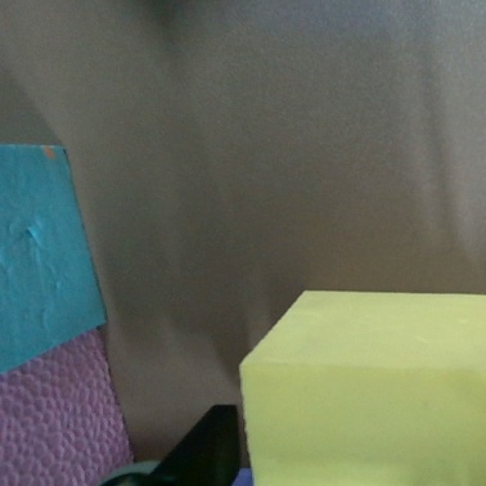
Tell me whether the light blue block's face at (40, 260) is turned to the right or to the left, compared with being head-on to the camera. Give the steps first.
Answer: Normal (right, down, forward): x=0.91, y=-0.12, z=-0.40
Result: right
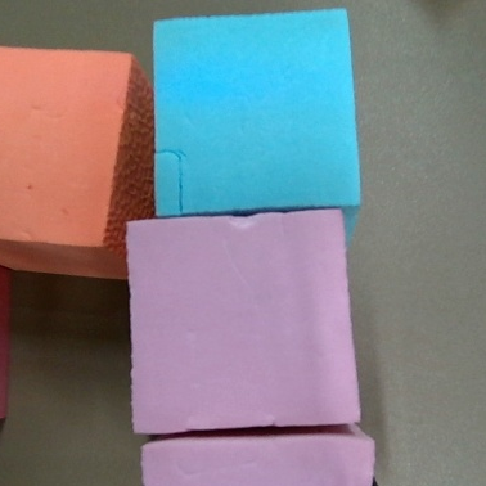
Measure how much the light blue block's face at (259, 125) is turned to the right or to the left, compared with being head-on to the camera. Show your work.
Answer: Normal (right, down, forward): x=-0.13, y=-0.25, z=-0.96
Result: left by 6 degrees
